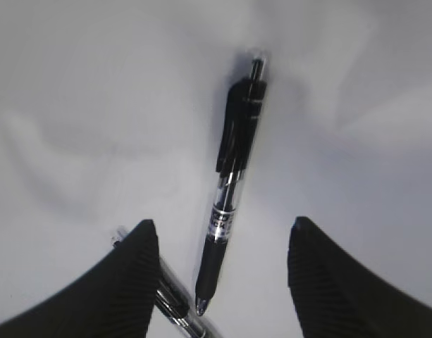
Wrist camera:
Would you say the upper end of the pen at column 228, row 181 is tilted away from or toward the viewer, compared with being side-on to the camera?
toward
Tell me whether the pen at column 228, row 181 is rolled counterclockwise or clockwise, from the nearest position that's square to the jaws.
CW
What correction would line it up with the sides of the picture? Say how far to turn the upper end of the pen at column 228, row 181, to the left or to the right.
turn it 12 deg left
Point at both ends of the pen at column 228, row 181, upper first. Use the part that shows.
column 255, row 55 and column 201, row 315
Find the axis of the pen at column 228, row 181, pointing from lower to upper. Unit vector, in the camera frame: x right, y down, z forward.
x=0.17, y=-0.90, z=-0.41
